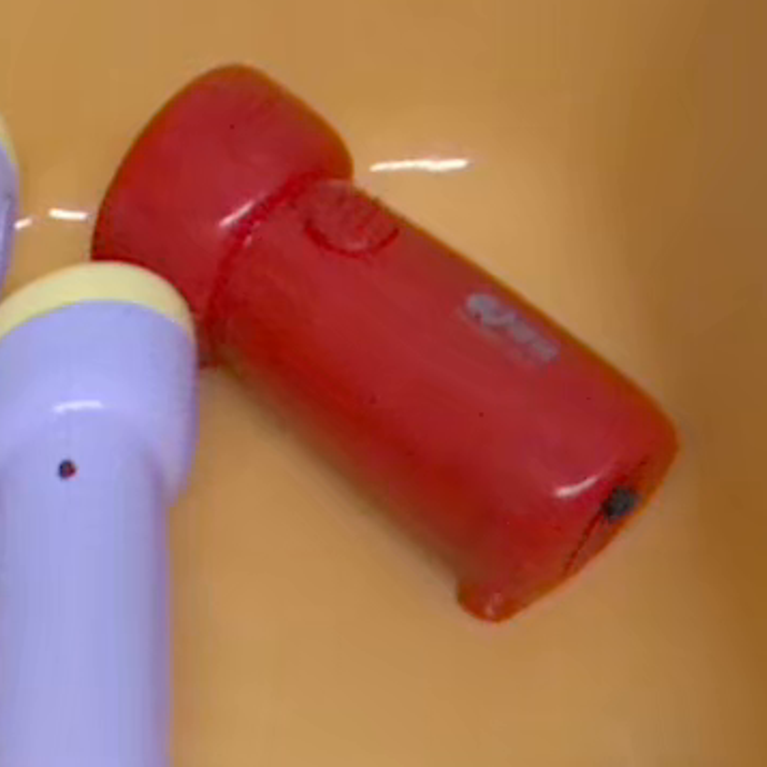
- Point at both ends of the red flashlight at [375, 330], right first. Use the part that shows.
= [604, 545] and [151, 120]
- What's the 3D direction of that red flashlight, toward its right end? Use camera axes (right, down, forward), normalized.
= x=0.68, y=0.64, z=-0.37
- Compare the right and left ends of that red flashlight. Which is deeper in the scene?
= Left.
